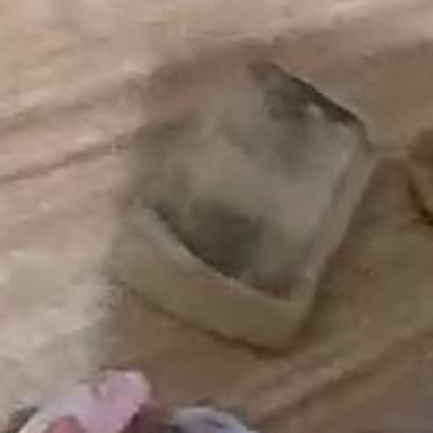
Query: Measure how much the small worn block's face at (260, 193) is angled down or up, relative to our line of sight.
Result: 41° up
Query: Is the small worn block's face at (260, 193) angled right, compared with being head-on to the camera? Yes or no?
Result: yes
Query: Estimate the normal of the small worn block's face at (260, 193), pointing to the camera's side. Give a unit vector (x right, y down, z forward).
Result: [0.20, -0.63, -0.75]
